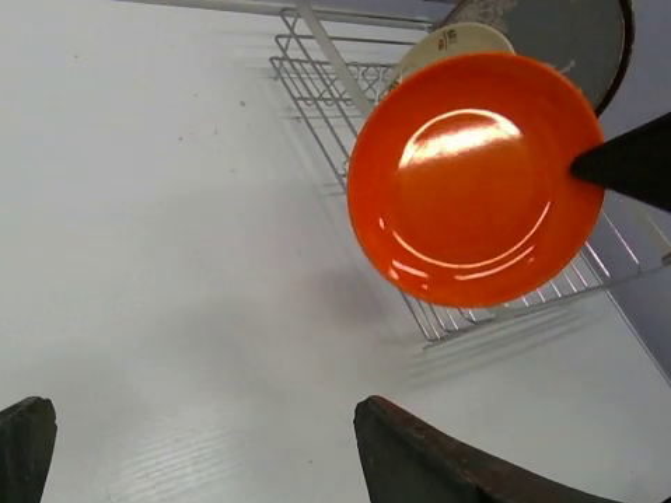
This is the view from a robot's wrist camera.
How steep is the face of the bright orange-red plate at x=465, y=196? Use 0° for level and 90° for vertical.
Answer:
42 degrees
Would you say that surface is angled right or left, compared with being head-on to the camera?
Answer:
right
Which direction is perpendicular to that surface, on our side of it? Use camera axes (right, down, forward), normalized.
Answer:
(0.11, -0.05, -0.99)
